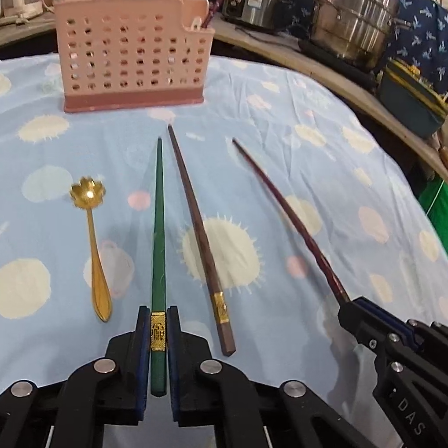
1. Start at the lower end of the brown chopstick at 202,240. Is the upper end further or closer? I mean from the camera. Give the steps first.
Ends: upper 169,125; lower 230,356
Axis, lower to upper (right, down, forward): x=-0.26, y=-0.77, z=0.58
Result: further
